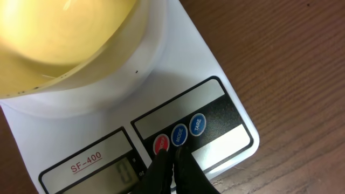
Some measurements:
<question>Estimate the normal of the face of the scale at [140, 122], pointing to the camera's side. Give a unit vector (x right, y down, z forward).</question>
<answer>x=-0.01, y=-0.05, z=-1.00</answer>
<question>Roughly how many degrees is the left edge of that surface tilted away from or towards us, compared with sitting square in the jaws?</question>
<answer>0 degrees</answer>
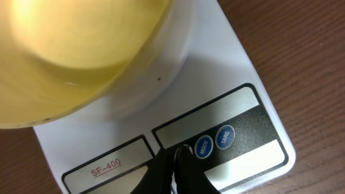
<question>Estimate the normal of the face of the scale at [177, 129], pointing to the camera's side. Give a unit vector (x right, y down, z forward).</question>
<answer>x=-0.11, y=0.06, z=-0.99</answer>
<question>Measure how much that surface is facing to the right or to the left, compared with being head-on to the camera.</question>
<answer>to the left by 5 degrees</answer>
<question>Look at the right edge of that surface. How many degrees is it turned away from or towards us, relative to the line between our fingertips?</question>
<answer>towards us by 6 degrees</answer>
